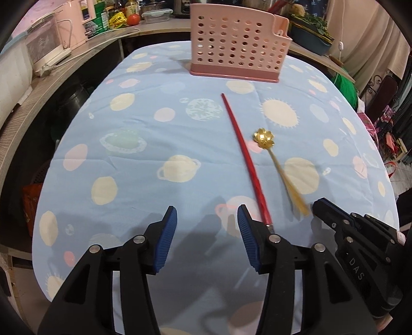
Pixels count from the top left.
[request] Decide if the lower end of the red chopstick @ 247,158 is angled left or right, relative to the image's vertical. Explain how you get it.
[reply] Ends: lower 268,226; upper 222,93
Result: Right
